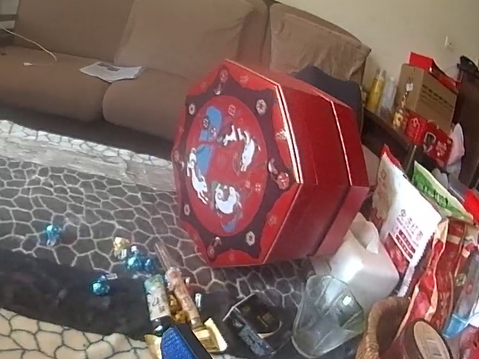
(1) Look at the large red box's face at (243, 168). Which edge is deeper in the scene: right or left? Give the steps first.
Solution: Normal (right, down, forward): x=-0.75, y=-0.01, z=-0.66
Result: the left edge
